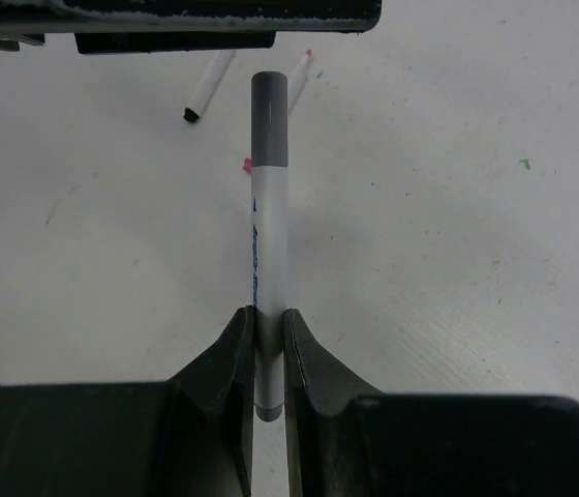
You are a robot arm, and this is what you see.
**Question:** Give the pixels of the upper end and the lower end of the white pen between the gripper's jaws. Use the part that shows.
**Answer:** (270, 71) and (269, 420)

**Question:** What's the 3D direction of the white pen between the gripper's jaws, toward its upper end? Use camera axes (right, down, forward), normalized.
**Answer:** [0.00, -1.00, -0.07]

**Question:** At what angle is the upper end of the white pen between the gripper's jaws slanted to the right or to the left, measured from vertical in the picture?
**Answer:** 0°

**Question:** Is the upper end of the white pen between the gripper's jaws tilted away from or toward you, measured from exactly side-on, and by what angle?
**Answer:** toward by 5°

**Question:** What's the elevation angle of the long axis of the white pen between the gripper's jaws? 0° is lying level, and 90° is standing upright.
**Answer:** 21°

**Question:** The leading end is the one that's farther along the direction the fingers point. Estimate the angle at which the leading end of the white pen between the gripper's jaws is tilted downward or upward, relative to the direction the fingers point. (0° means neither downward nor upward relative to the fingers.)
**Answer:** up by 45°

